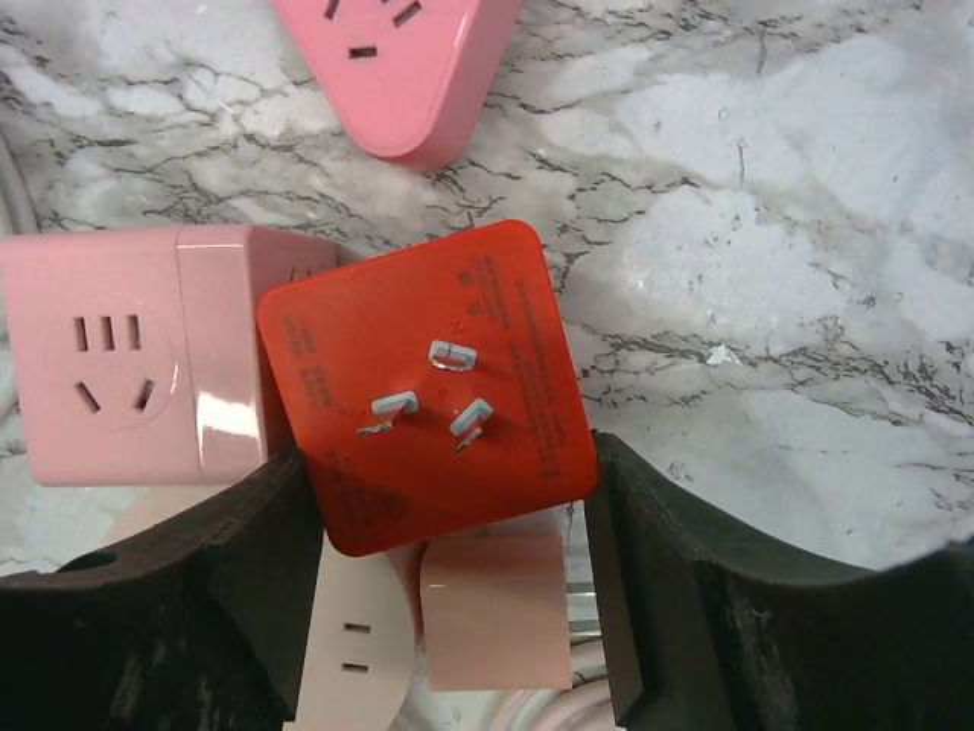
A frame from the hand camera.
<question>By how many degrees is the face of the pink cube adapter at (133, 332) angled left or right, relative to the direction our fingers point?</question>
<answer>4° left</answer>
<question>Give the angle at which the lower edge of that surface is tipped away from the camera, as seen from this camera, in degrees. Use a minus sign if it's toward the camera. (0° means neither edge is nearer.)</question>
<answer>5</answer>
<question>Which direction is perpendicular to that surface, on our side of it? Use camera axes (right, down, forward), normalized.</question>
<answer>x=-0.07, y=0.12, z=-0.99</answer>
